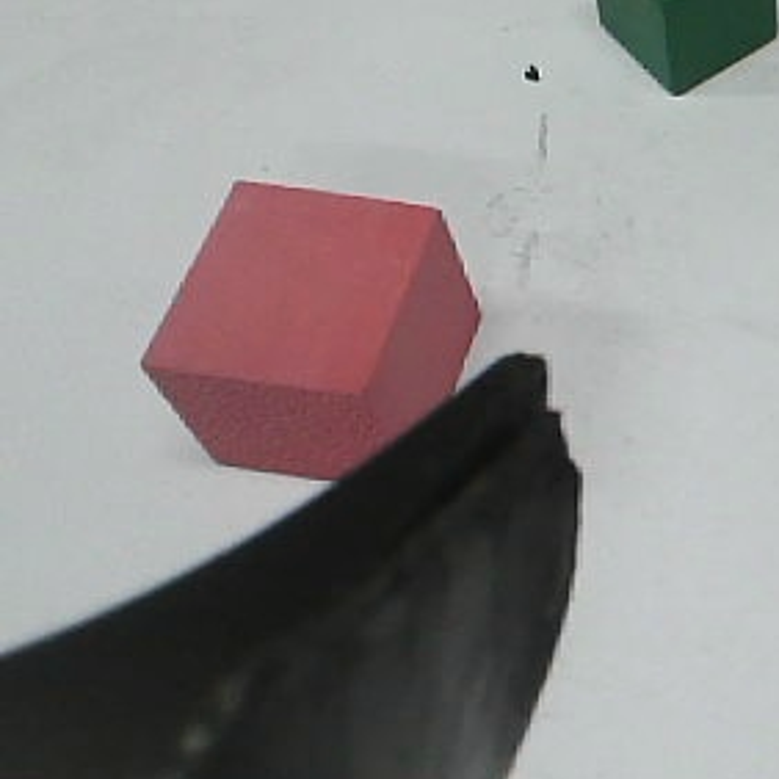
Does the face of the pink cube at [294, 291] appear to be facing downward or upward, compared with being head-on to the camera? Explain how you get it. Normal (right, down, forward): (-0.23, -0.47, -0.85)
Result: up
